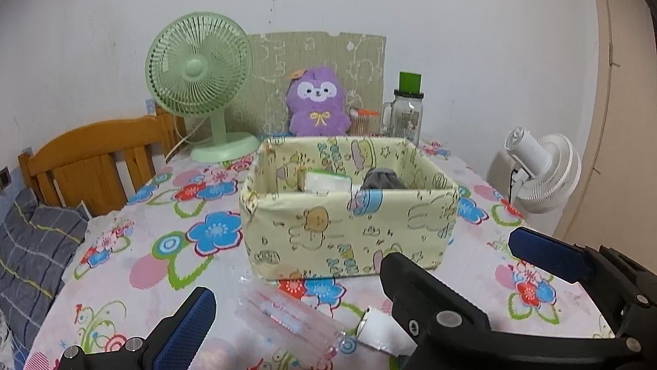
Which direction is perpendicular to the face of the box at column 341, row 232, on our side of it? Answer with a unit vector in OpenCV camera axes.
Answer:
[0.12, 0.48, -0.87]
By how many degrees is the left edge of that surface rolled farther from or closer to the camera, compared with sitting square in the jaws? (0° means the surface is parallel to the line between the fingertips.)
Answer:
Closer to the camera by 6 degrees
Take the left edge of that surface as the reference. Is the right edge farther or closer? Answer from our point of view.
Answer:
Farther
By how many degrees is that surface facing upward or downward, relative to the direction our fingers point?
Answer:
Downward by 20 degrees
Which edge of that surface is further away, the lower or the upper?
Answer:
The lower edge
